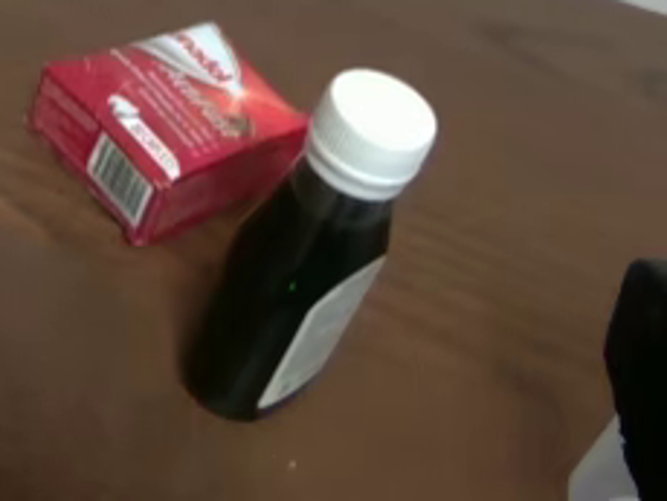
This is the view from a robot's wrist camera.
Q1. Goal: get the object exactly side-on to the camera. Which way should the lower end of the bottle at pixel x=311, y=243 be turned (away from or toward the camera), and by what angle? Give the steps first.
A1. Ends: lower x=220, y=416; upper x=396, y=79
Axis, upper to lower (right, down, forward): (-0.41, 0.74, 0.54)
Result: turn it toward the camera by 34°

